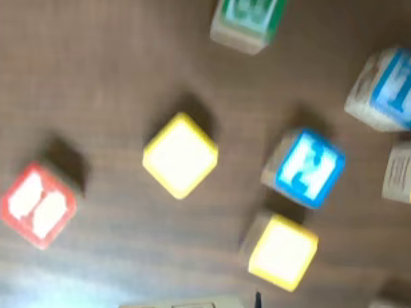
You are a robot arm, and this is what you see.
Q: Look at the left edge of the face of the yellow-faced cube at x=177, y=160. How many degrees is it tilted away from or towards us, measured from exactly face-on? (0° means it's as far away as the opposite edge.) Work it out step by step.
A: Normal (right, down, forward): (0.14, 0.05, -0.99)
Result: Towards by 5°.
